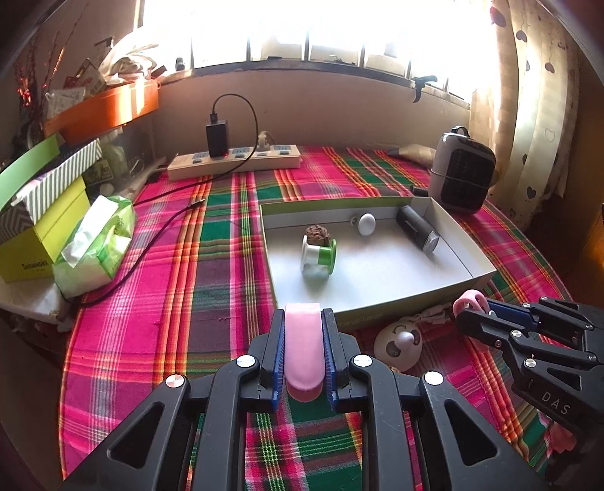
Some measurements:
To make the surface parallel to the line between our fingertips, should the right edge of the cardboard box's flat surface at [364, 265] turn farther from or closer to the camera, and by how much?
Turn it closer to the camera by 2 degrees.
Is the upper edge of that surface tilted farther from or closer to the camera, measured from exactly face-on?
Farther from the camera.
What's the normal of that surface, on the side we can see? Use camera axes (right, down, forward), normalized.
[0.05, -0.74, -0.67]
